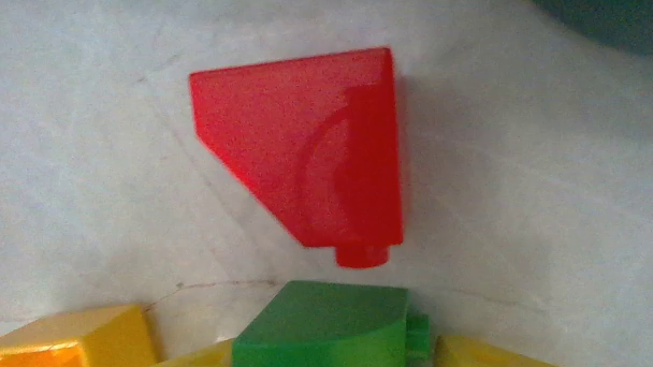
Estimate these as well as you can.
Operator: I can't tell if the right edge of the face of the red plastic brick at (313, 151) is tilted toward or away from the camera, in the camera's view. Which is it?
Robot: toward the camera
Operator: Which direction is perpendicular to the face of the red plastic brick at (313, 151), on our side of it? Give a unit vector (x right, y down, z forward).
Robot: [-0.24, 0.14, -0.96]
